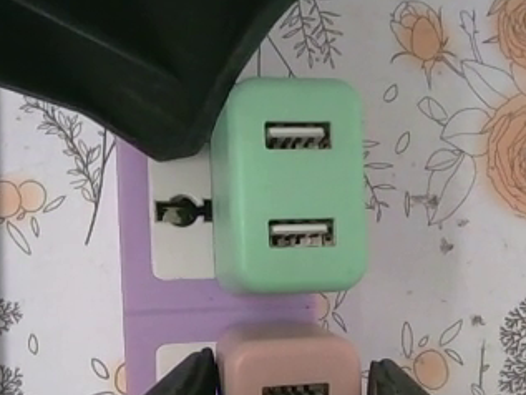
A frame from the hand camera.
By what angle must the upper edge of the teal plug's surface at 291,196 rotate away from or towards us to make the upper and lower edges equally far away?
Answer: Turn it towards us by 9°
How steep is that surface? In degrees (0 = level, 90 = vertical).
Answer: 2°
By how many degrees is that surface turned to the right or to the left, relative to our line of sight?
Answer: To the right by 11°
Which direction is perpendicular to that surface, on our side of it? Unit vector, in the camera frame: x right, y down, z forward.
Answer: x=0.15, y=-0.15, z=-0.98
